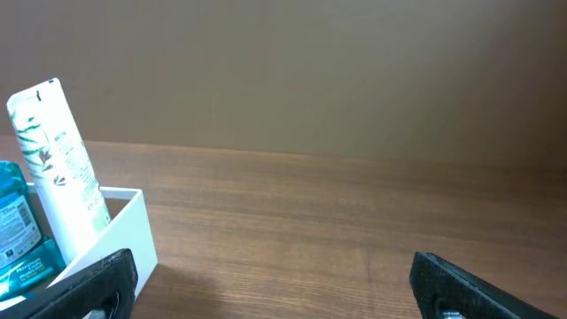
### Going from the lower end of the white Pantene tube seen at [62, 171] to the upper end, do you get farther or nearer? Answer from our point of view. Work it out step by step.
Ends: upper [31, 80]; lower [90, 254]
Axis, lower to upper (right, down, forward): (-0.03, -0.93, -0.36)
Result: nearer

